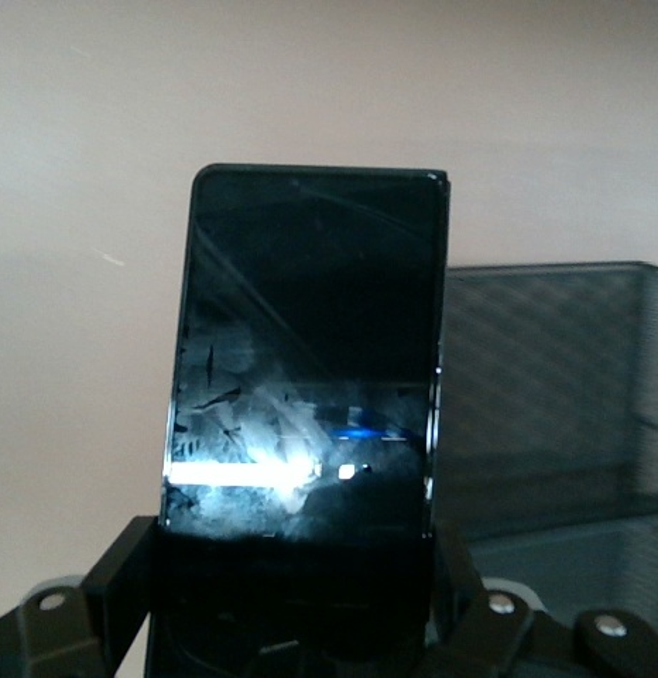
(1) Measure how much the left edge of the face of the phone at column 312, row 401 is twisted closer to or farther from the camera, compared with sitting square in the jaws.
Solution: farther from the camera by 2 degrees
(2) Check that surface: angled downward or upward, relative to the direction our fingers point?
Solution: upward
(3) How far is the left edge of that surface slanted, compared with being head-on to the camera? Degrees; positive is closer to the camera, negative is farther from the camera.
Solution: -4
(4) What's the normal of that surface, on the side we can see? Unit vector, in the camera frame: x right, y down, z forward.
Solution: x=-0.03, y=-0.09, z=-1.00
